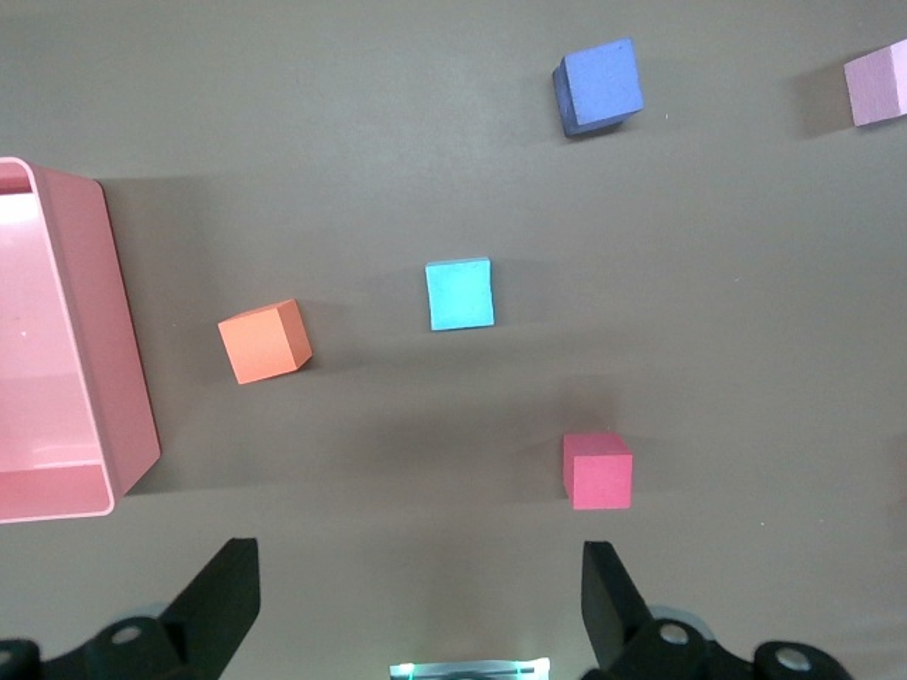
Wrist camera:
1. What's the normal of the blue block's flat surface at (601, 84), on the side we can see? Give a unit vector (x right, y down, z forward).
[-0.04, 0.23, -0.97]
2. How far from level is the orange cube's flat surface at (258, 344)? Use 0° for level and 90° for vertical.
2 degrees
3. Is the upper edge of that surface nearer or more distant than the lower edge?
Nearer
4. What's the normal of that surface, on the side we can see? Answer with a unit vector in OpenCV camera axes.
[0.02, 0.19, -0.98]
